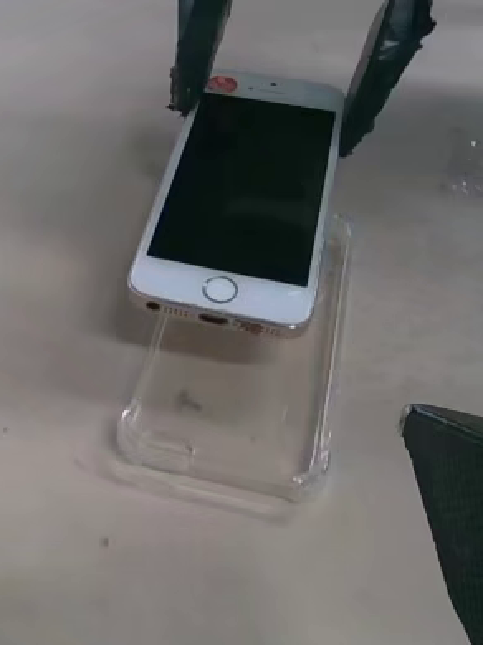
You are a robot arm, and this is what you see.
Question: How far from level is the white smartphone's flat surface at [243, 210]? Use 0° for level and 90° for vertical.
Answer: 4°

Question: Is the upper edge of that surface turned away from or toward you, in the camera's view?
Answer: away from me

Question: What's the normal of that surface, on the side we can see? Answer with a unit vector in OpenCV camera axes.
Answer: x=0.13, y=-0.63, z=-0.77

